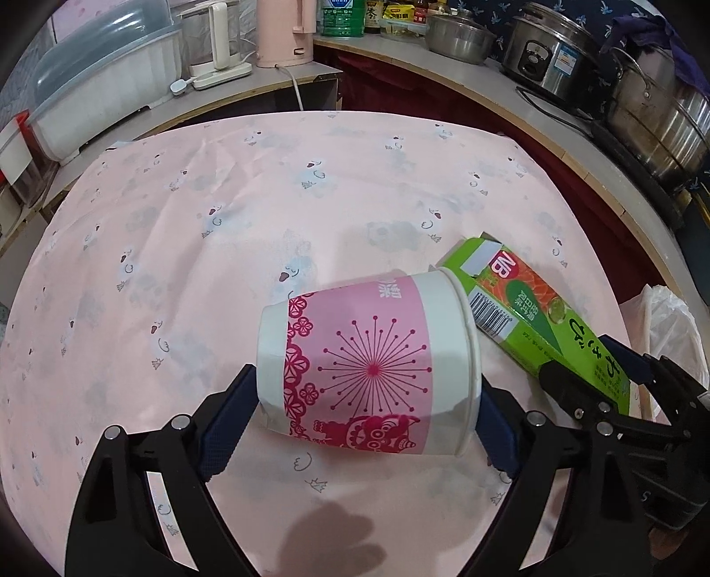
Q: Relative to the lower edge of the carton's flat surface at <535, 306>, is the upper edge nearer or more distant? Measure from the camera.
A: more distant
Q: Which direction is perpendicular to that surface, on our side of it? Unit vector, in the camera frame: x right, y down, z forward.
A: (-0.01, -0.54, -0.84)
